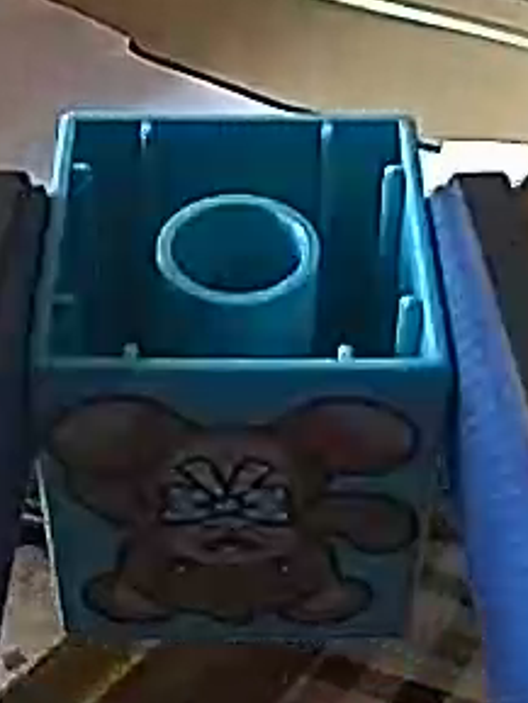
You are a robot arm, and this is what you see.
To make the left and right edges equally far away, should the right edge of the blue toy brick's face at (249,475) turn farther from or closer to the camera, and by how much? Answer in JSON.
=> {"turn": "farther", "degrees": 4}
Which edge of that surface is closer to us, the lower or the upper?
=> Upper
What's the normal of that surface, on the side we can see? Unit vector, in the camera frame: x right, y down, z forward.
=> (-0.04, 0.70, -0.72)
